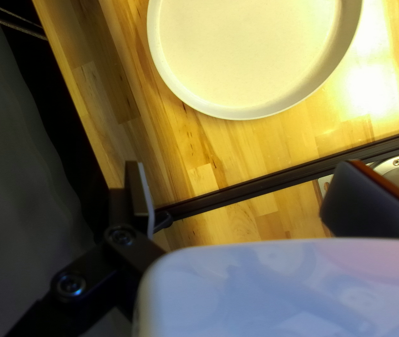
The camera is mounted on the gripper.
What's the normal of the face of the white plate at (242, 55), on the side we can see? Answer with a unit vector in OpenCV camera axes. (0.14, 0.25, -0.96)
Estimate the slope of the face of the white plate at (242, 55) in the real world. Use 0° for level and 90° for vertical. 2°
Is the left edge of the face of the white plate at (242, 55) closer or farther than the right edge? Closer
